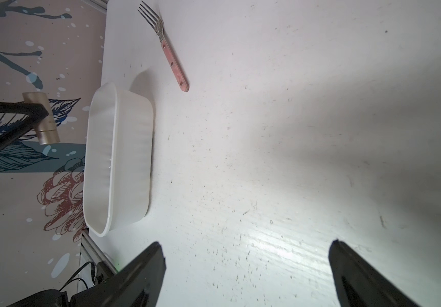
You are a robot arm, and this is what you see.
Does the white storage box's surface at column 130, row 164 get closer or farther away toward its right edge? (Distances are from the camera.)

farther away

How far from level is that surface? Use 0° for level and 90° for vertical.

80°

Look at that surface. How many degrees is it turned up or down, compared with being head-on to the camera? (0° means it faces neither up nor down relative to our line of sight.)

down by 3°

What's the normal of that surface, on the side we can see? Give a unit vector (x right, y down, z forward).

(0.83, 0.01, -0.56)

